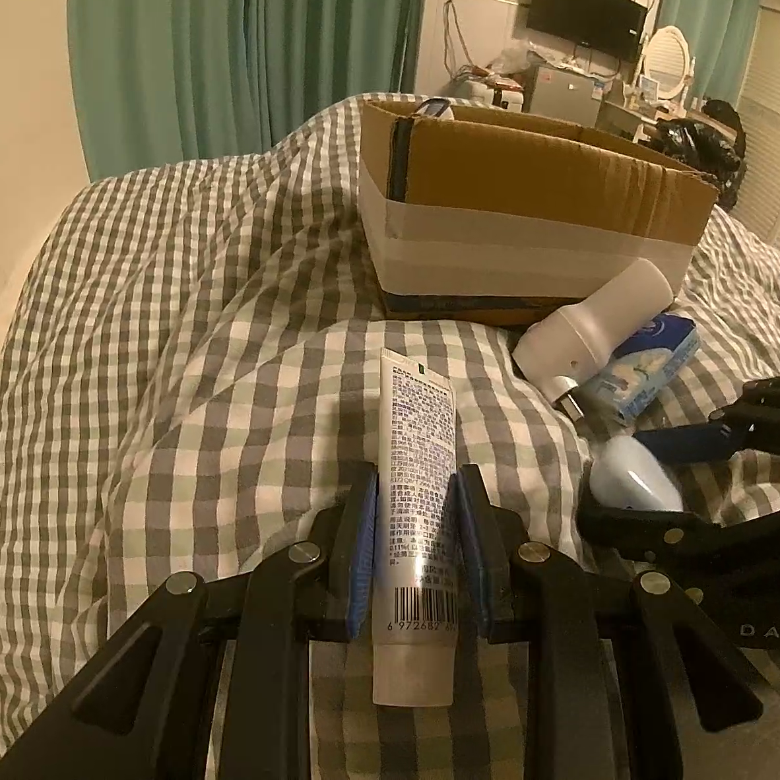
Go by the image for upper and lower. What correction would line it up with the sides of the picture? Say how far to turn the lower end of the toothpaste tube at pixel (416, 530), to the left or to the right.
turn it 1 degree right

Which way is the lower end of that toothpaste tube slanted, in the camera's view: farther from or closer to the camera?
closer

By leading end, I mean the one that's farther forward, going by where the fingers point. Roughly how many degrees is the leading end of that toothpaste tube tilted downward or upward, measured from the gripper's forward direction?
34 degrees up

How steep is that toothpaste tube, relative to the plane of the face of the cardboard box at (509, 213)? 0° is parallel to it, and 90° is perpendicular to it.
77 degrees

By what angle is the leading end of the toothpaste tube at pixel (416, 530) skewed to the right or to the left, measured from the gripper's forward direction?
1 degree right

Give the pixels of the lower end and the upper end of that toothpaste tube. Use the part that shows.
(413, 707) and (418, 348)

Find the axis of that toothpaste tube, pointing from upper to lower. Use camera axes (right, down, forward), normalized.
(-0.05, 0.78, -0.62)

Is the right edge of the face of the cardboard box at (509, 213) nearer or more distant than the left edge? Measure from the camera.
more distant

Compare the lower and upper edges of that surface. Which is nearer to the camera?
upper

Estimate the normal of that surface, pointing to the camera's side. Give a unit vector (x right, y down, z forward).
(0.12, 0.68, -0.73)

